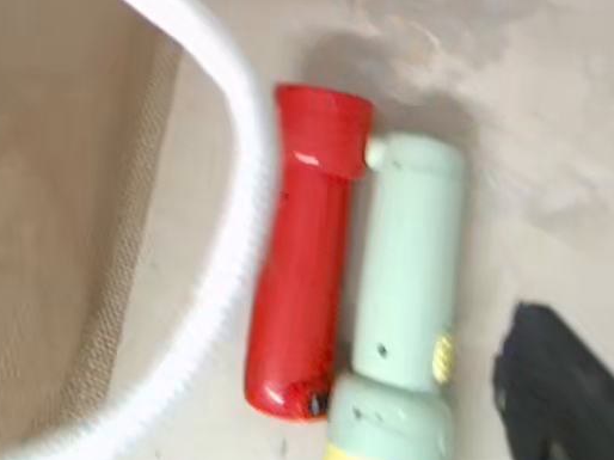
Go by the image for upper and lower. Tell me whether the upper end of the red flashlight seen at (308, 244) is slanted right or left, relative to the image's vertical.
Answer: Right
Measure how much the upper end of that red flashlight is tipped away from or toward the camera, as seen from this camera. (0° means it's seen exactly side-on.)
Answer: Toward by 5 deg
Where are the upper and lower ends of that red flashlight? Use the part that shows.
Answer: (337, 91) and (276, 416)
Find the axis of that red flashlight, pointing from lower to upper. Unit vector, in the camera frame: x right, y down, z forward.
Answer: [0.23, -0.97, -0.07]
